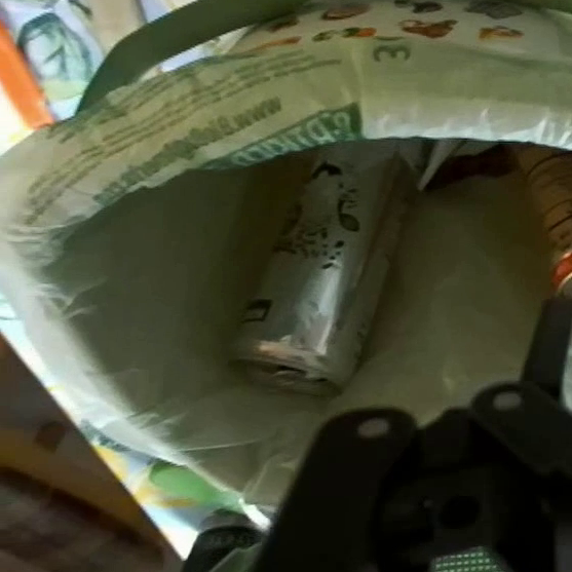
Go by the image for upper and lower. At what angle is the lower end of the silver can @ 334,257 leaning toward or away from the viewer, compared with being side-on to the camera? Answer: 16 degrees toward.
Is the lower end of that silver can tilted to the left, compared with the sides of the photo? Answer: Yes.
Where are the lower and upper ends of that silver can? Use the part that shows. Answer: 282,392 and 384,129
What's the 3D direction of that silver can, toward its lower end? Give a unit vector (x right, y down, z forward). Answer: (-0.33, 0.92, -0.22)
